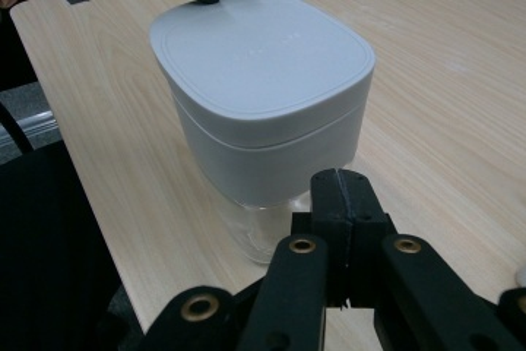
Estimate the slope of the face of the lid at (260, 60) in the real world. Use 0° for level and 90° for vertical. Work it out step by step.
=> Normal (right, down, forward): x=-0.08, y=-0.60, z=-0.80
Up: x=-0.07, y=-0.61, z=-0.79
Result: 2°
